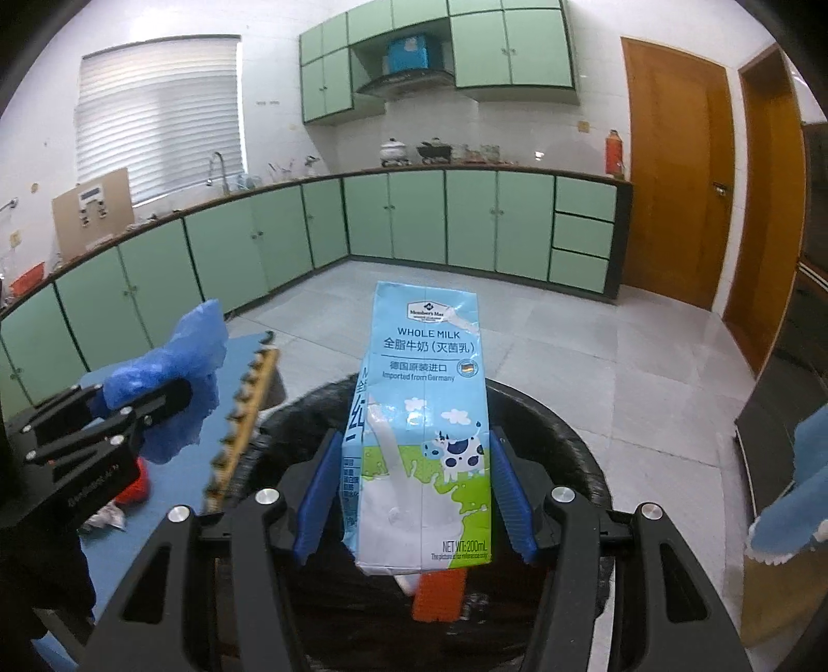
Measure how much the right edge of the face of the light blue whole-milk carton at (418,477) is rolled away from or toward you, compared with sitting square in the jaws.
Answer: Away from me by 4°
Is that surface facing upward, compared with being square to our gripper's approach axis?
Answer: Yes
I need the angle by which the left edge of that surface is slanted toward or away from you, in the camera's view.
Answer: Toward me by 5°
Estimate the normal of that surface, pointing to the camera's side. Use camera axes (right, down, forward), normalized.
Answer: [0.08, -0.53, -0.85]
